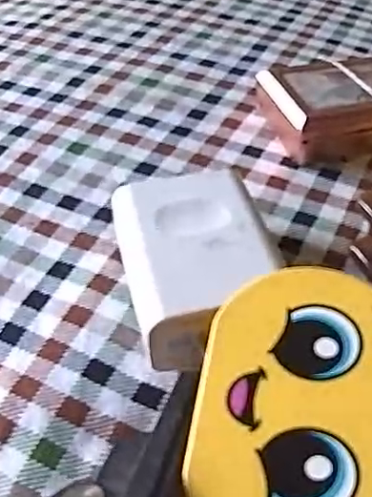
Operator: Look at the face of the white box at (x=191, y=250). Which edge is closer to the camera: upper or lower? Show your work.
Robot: Normal (right, down, forward): [-0.02, -0.68, -0.73]
Result: the lower edge
